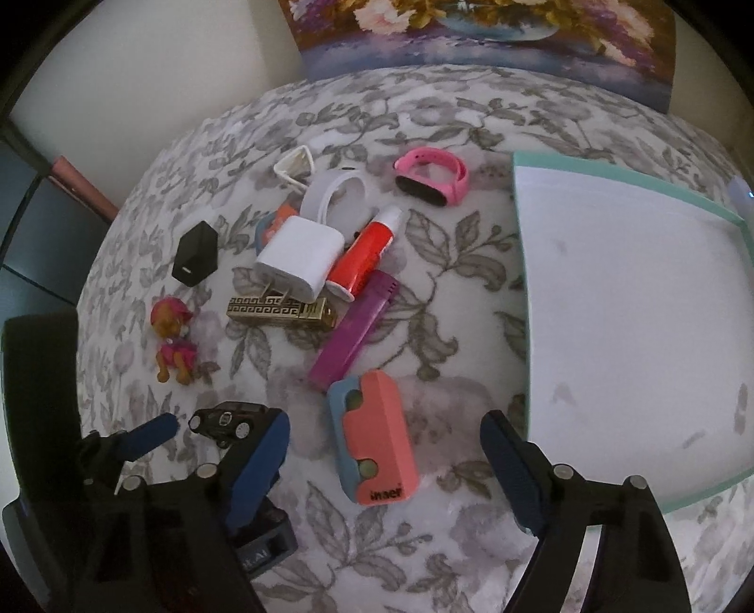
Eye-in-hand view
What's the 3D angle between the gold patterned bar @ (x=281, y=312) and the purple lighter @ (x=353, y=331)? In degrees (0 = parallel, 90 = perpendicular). 64°
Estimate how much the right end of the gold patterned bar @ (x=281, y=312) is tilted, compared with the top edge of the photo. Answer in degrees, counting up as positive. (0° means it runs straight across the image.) -3
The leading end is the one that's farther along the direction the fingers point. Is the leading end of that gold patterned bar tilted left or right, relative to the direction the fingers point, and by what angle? 75° left
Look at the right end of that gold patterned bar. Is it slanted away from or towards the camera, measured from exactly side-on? towards the camera
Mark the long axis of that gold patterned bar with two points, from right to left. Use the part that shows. (x=337, y=316) and (x=226, y=309)
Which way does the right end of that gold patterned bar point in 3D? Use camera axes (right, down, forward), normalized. [0.96, 0.06, -0.26]
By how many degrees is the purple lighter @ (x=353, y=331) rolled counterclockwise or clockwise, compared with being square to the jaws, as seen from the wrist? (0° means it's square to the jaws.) 35° clockwise
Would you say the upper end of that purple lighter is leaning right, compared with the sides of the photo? yes
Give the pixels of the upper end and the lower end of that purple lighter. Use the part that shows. (x=390, y=275) and (x=316, y=387)
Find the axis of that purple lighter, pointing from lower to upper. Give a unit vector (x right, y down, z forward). [0.55, -0.82, 0.17]
